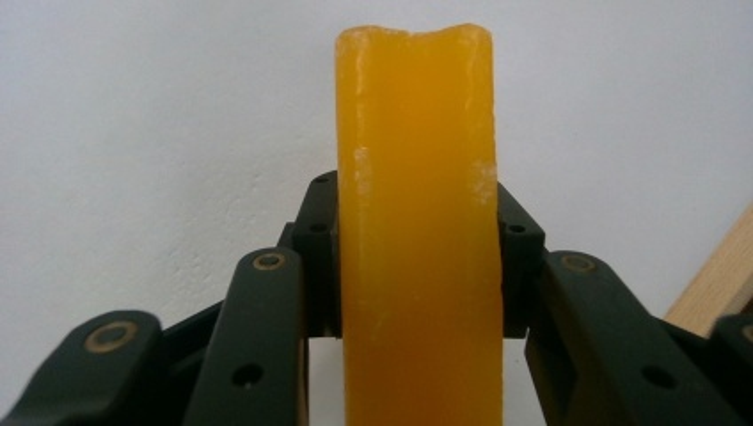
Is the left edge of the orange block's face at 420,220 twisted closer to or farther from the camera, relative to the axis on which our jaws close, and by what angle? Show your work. Normal (right, down, forward): (0.03, -0.02, -1.00)
Line between the fingertips: (1.00, 0.00, 0.00)
Result: 2° closer.
